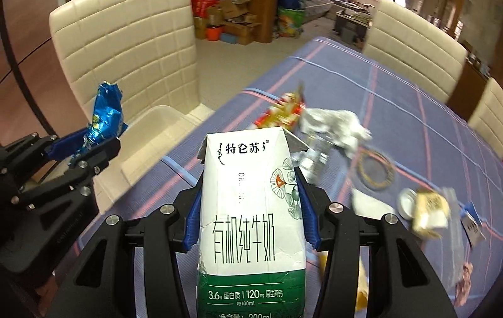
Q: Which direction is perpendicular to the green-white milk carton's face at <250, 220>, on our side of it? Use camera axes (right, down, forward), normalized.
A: [0.02, -0.46, -0.89]
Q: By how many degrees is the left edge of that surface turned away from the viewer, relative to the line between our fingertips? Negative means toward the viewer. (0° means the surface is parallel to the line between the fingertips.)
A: -1
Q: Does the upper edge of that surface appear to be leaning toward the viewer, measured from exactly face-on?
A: No.
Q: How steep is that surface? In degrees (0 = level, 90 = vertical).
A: 6 deg.
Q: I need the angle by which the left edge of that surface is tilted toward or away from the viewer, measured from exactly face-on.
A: Toward the viewer by 1 deg.
